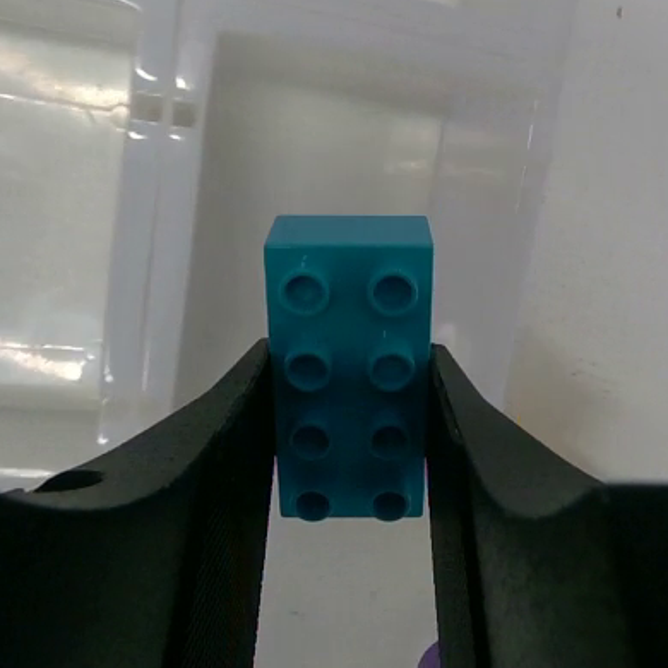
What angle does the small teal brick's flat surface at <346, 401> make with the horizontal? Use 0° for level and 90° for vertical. 15 deg
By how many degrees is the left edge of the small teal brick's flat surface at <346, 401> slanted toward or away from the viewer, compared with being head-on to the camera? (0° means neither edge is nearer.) 2 deg away from the viewer
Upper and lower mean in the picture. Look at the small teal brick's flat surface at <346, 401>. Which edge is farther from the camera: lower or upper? The lower edge
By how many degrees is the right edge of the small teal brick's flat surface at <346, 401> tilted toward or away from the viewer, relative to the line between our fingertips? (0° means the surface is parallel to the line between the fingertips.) 2 deg away from the viewer
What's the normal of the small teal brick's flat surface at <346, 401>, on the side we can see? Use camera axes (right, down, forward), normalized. [-0.05, 0.37, -0.93]
